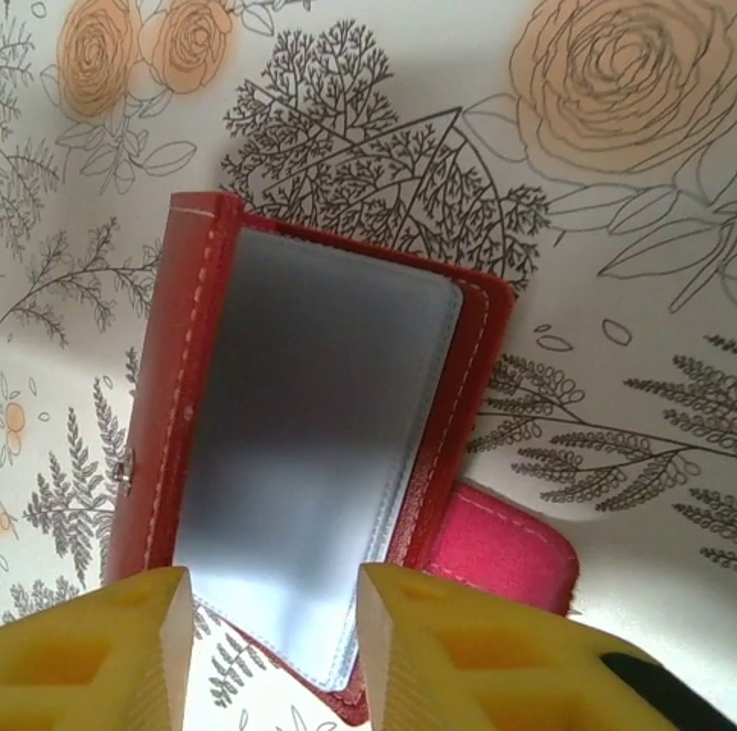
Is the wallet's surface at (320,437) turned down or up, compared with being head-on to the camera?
Down.
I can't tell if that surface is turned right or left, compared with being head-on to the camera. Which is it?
Left.
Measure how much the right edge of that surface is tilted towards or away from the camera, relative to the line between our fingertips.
Towards by 19 deg.
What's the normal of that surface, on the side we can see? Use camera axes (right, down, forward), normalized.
(-0.17, 0.18, -0.97)
